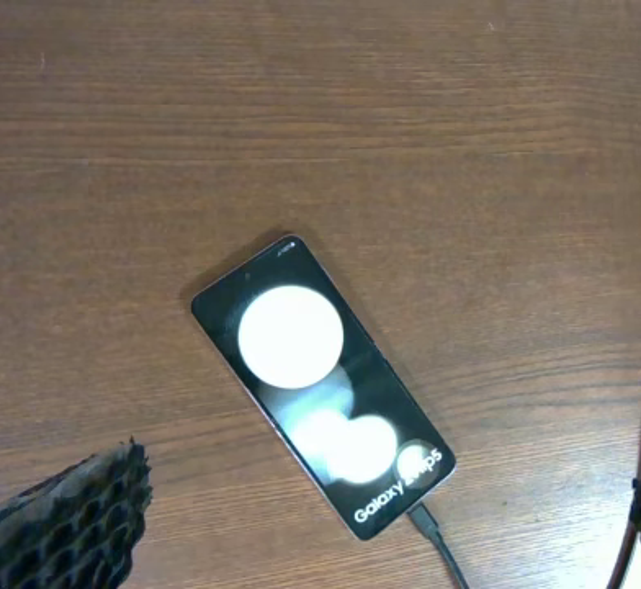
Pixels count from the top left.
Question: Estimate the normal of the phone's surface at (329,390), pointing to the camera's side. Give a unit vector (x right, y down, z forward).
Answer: x=0.06, y=-0.07, z=-1.00

